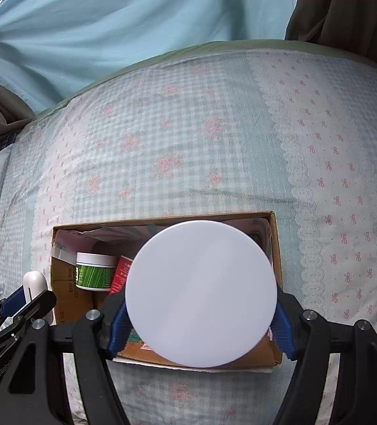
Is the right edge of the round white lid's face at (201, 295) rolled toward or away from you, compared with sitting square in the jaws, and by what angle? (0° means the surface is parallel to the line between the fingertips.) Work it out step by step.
Normal (right, down, forward): x=-0.09, y=-0.33, z=-0.94
Line between the fingertips: x=1.00, y=0.00, z=-0.06
Result: Toward me by 2 deg

